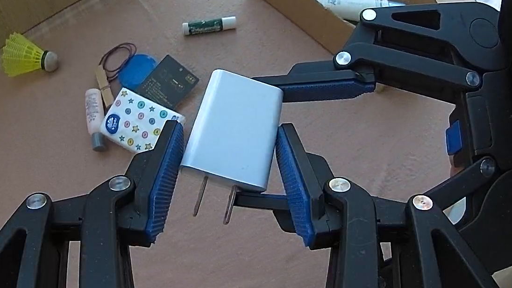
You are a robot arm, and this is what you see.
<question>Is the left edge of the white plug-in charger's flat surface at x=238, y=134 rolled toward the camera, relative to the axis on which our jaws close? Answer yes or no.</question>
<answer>Yes.</answer>
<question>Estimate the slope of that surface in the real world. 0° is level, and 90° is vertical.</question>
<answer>11°.</answer>
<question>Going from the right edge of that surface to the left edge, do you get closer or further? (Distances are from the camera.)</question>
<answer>Closer.</answer>
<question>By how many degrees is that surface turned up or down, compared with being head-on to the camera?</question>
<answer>Up by 19°.</answer>
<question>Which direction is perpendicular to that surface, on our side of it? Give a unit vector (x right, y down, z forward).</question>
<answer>x=0.25, y=-0.28, z=-0.93</answer>
